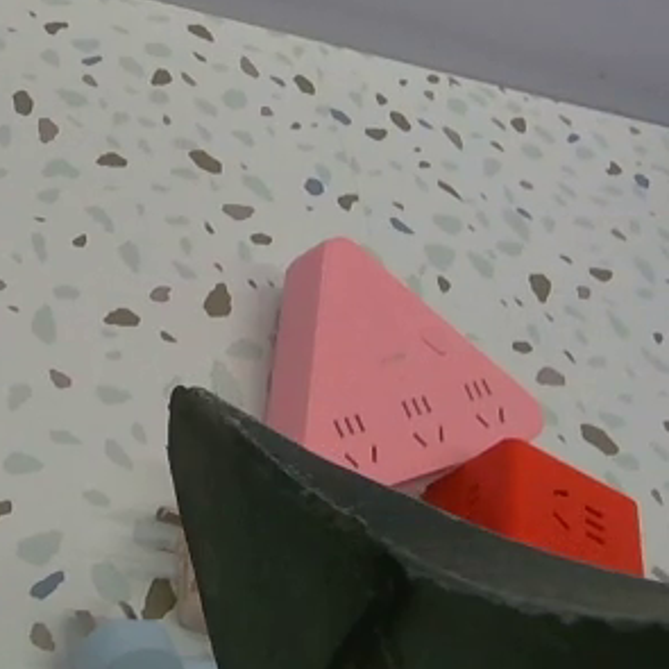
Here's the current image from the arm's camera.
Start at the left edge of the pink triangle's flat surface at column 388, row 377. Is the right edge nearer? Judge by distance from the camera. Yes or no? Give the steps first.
Normal (right, down, forward): x=0.62, y=-0.37, z=-0.69
Result: no

